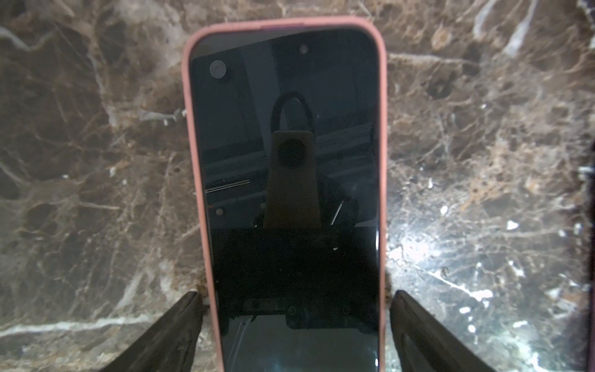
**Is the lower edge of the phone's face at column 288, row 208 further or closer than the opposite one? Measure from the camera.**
further

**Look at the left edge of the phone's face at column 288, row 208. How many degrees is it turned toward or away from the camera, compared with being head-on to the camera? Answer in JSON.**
{"direction": "none", "degrees": 0}

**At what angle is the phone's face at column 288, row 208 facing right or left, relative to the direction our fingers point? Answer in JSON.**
{"direction": "right", "degrees": 1}

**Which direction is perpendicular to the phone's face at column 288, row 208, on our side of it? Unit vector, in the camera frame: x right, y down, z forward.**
[0.03, 0.15, -0.99]

